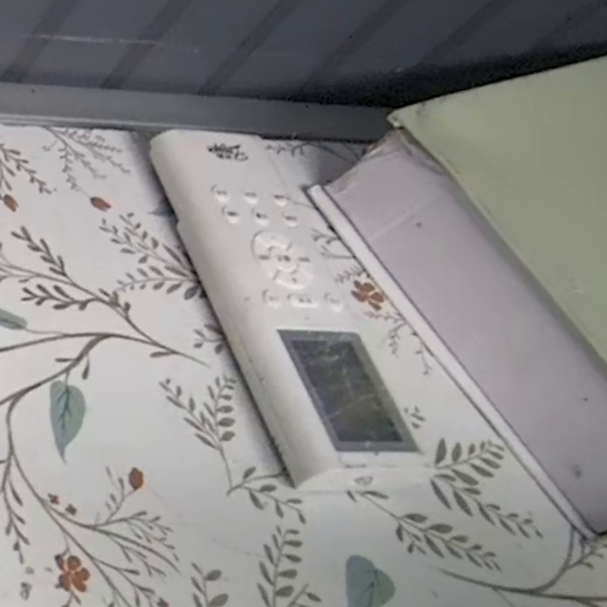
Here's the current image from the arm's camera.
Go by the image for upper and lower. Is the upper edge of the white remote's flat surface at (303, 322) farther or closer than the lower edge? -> Farther.
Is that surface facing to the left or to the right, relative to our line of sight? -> To the right.
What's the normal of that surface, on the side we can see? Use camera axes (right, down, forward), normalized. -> [0.67, -0.54, -0.51]
